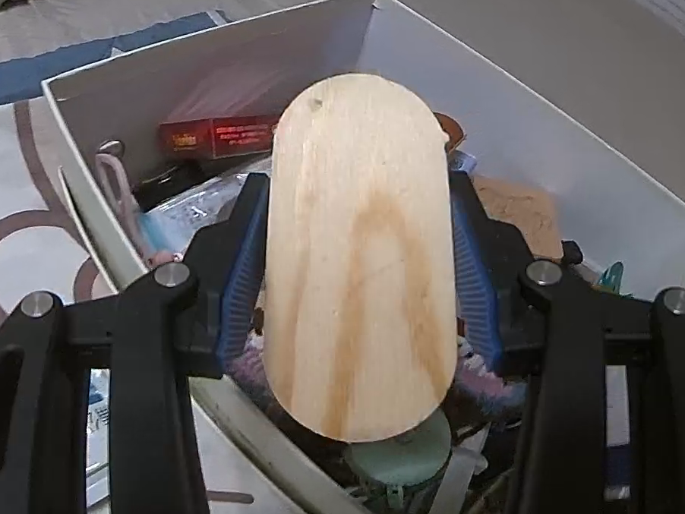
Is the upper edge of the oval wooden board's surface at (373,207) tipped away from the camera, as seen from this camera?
yep
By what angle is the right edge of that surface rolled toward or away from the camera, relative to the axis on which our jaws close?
away by 3°
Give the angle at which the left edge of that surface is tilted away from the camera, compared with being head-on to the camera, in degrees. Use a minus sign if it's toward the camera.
-7
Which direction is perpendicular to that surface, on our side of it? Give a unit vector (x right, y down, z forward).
[0.05, -0.22, -0.98]
